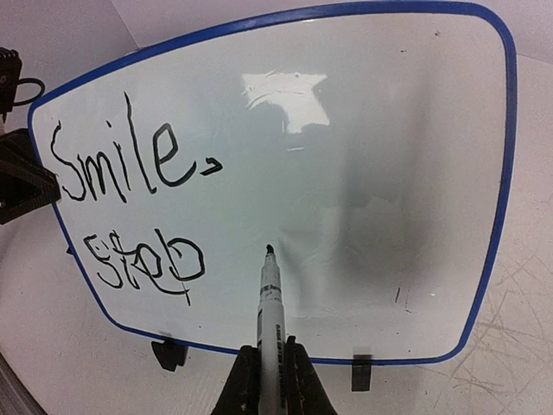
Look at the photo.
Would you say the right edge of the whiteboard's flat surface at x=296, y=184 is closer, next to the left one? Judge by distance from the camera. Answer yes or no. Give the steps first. Normal (right, down, forward): (-0.22, 0.43, -0.87)
Result: Yes.
